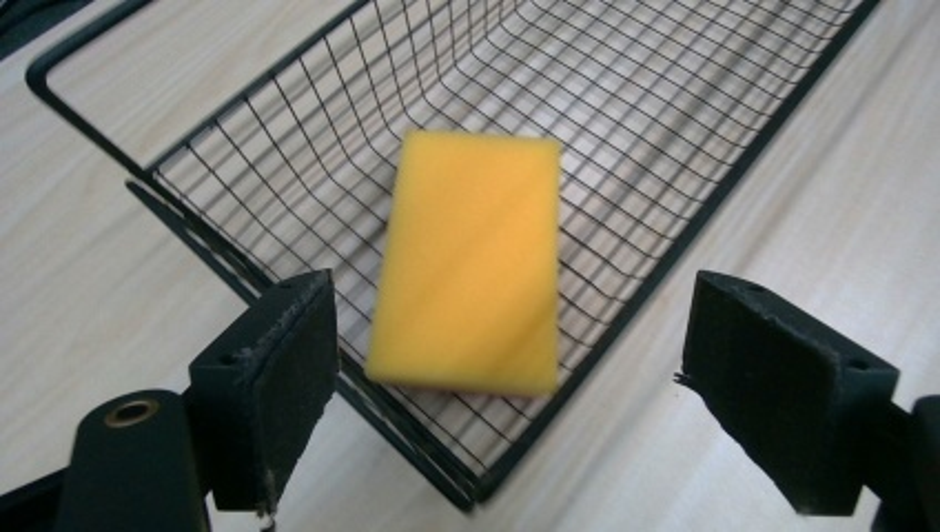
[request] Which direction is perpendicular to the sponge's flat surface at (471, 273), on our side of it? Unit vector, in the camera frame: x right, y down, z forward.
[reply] [-0.02, -0.36, -0.93]
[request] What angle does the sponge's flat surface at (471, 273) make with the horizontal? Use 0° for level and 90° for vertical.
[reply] 1 degree.
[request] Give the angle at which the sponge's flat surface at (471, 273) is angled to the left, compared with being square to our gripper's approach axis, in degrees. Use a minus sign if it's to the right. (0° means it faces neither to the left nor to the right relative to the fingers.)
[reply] 1
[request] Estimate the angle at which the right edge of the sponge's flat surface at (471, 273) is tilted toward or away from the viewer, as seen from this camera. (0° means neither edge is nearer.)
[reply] Toward by 1 degree.
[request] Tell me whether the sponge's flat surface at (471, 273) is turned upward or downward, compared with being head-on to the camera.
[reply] Up.
